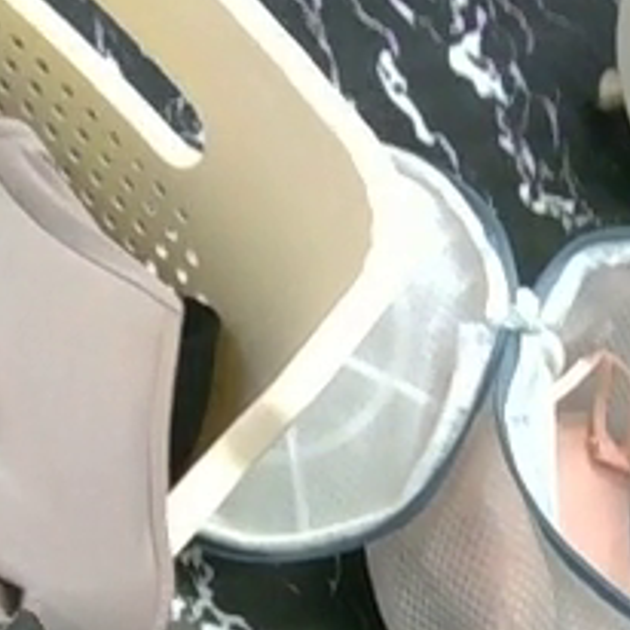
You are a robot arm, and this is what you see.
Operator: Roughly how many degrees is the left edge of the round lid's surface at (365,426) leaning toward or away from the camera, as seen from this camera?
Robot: 23 degrees away
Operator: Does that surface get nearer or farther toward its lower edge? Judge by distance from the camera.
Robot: nearer
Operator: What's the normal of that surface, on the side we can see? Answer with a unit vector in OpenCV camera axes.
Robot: x=-0.42, y=-0.27, z=-0.87
